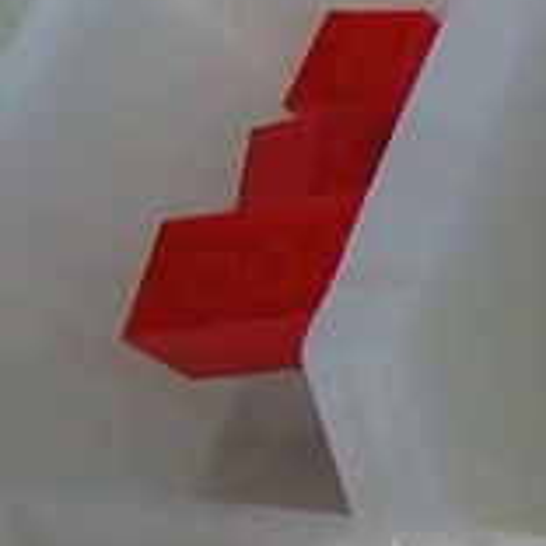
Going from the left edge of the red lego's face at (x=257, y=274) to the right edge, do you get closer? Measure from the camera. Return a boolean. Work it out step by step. Normal (right, down, forward): (-0.69, -0.44, -0.58)
Result: true
